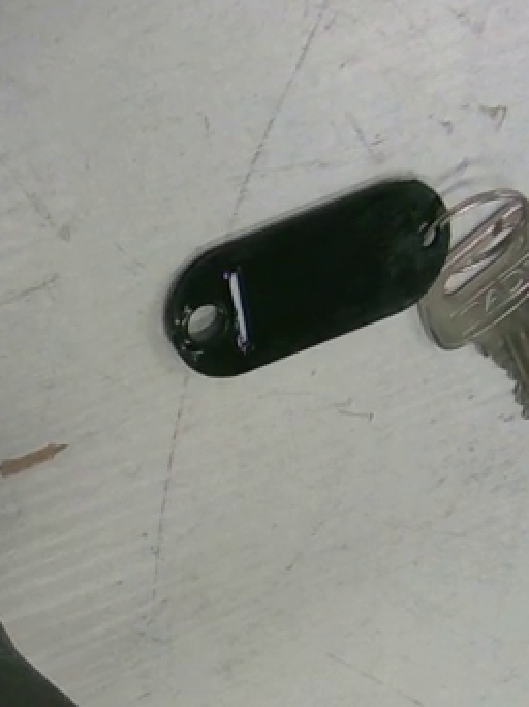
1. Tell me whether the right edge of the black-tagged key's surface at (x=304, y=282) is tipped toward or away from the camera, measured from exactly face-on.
Away from the camera.
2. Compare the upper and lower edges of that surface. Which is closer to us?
The upper edge.
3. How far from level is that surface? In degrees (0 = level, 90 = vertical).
9 degrees.
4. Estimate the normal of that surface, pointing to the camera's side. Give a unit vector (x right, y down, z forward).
x=0.44, y=0.32, z=-0.84
